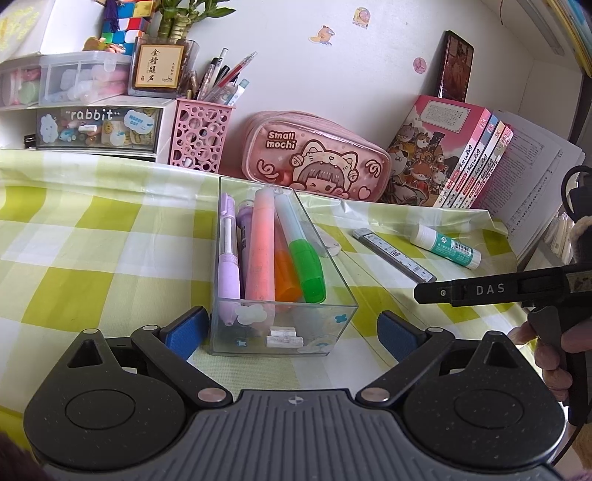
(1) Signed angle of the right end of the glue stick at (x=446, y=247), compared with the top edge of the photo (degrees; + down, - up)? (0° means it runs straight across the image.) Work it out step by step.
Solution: Ends: right (x=480, y=263); left (x=412, y=231)
Result: 25
